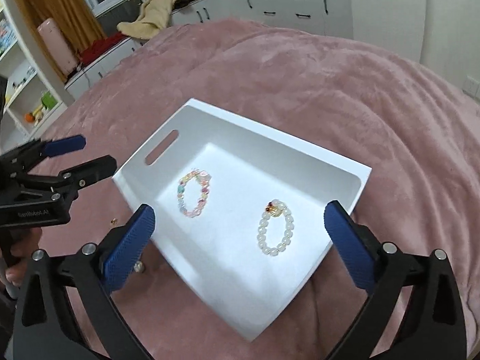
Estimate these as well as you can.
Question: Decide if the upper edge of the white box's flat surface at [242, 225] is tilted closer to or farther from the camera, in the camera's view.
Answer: farther from the camera

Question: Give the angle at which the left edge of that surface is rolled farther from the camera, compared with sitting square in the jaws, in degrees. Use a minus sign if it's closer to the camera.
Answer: 18

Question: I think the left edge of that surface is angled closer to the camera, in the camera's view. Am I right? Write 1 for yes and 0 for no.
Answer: 0

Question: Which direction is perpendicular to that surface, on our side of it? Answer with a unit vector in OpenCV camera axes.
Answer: (-0.30, -0.48, -0.82)

